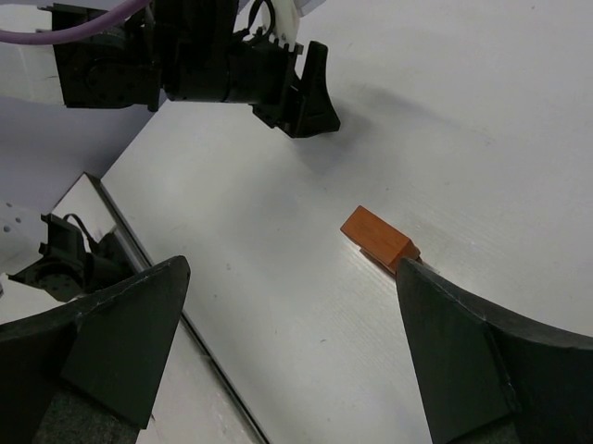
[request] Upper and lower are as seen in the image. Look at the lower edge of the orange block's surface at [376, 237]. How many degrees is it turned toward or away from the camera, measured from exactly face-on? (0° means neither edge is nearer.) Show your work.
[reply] Normal (right, down, forward): [-0.46, -0.37, -0.80]
Result: 20° toward the camera
